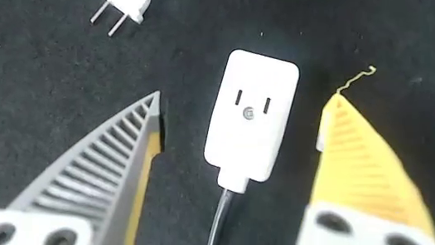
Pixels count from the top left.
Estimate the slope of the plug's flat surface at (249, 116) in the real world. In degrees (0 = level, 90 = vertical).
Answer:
2 deg.
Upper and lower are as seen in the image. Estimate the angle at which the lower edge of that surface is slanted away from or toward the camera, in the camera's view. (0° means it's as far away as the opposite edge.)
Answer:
7 deg toward the camera.
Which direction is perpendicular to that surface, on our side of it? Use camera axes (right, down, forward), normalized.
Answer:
[-0.18, -0.10, -0.98]
